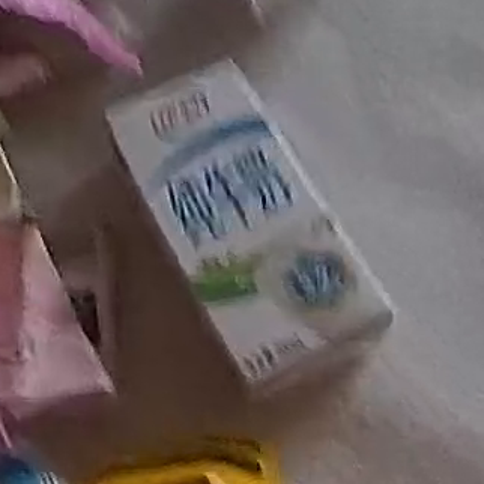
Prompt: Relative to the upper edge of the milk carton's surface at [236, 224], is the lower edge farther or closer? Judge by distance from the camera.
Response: Closer.

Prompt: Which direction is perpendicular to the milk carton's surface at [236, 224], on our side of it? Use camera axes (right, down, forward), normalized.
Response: (-0.08, -0.29, -0.95)

